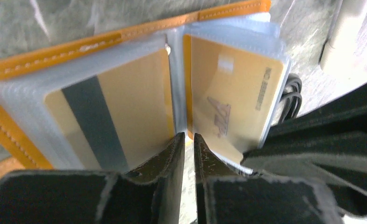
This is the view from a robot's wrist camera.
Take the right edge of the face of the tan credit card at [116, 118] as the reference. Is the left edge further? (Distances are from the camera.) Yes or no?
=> no
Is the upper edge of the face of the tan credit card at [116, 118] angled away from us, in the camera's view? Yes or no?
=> no
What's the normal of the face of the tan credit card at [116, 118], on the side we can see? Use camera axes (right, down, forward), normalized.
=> x=0.66, y=0.47, z=-0.58
